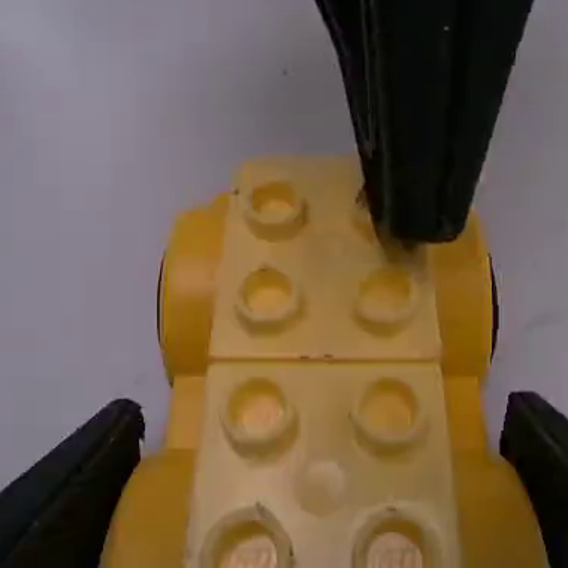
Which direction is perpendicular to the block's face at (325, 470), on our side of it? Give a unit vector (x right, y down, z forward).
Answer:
[-0.06, -0.46, -0.89]
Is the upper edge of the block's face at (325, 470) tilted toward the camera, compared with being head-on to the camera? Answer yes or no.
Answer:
No
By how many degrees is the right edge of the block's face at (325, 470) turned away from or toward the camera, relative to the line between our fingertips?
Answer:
Away from the camera by 1 deg
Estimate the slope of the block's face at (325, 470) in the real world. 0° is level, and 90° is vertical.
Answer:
4 deg
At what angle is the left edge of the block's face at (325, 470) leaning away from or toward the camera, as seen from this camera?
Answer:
0 deg
